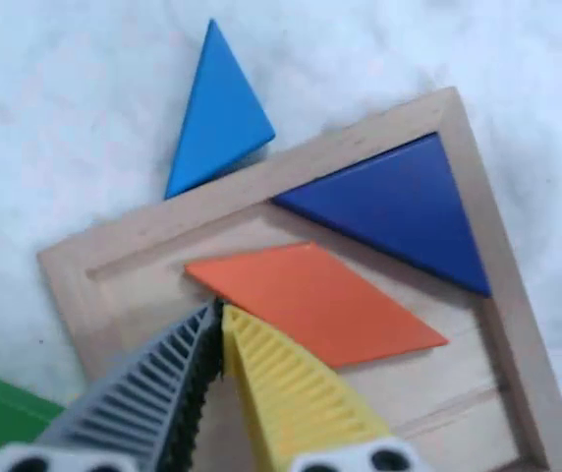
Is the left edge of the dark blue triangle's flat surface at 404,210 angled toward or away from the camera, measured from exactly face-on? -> toward
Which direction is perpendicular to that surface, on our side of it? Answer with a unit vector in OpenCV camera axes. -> (0.14, 0.02, -0.99)
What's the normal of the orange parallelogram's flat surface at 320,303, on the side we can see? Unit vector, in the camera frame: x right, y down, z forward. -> (0.12, 0.01, -0.99)
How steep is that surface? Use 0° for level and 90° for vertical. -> 1°
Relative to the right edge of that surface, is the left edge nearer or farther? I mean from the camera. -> nearer
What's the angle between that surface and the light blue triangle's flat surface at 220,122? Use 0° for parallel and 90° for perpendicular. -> 3°
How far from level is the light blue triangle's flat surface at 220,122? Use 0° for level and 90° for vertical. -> 2°
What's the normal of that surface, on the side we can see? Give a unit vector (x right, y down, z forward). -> (0.17, 0.01, -0.99)
